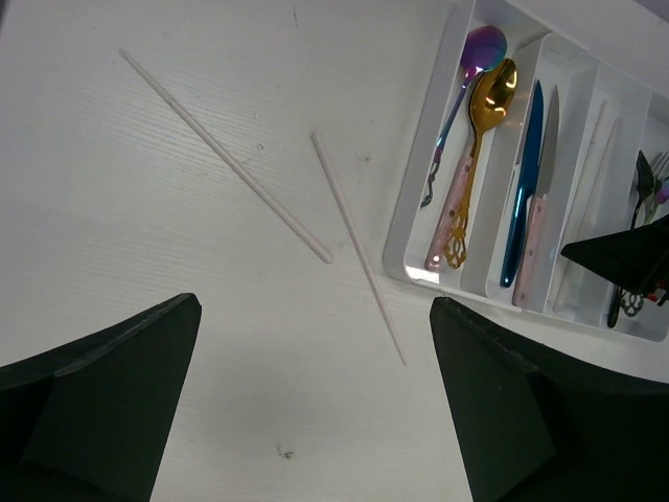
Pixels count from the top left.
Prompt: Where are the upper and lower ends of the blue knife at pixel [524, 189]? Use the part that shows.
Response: [543, 82] and [506, 287]

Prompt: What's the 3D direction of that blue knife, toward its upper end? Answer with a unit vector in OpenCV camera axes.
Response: [0.19, -0.98, 0.04]

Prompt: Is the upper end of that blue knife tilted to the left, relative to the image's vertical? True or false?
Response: false

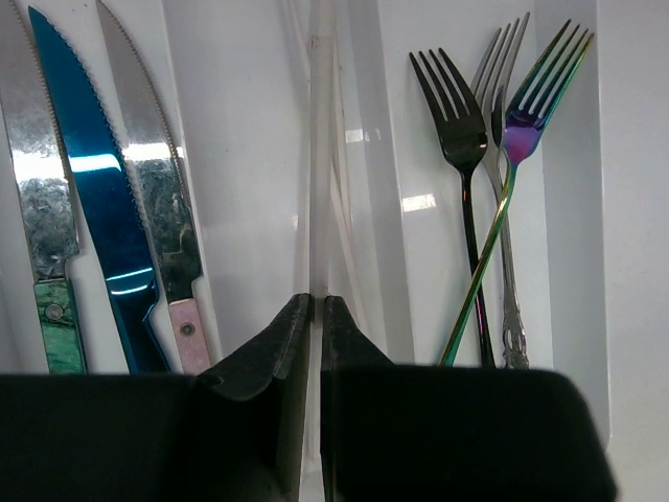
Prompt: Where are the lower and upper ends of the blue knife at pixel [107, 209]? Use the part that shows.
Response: [155, 375] and [49, 8]

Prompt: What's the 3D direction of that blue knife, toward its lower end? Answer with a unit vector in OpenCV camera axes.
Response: [0.20, 0.97, 0.15]

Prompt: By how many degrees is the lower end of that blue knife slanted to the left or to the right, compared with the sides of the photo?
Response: right by 16°

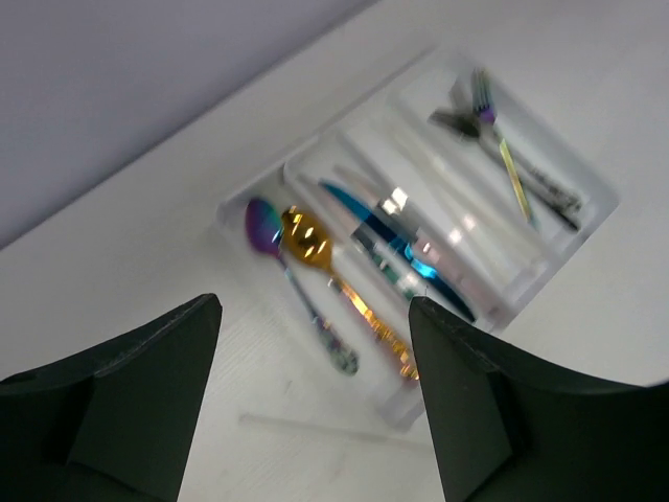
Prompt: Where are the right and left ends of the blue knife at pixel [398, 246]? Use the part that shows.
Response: [476, 318] and [324, 177]

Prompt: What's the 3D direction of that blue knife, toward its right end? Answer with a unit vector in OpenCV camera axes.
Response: [0.71, 0.68, -0.14]

